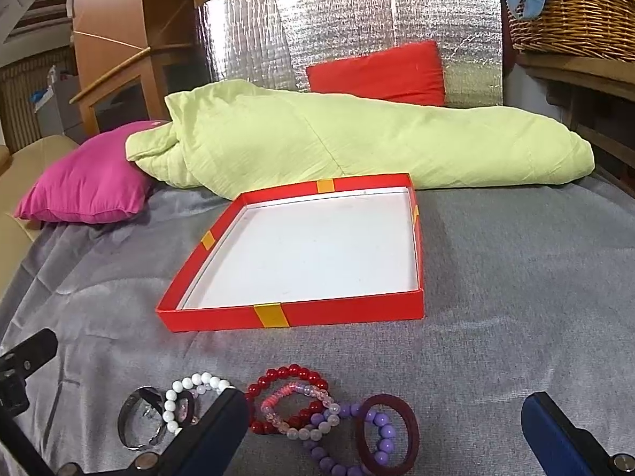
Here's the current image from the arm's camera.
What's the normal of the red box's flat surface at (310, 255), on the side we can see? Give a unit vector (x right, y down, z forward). (-0.22, -0.84, -0.49)
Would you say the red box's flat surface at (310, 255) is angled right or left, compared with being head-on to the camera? left
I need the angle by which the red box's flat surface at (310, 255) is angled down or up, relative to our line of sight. up by 57°
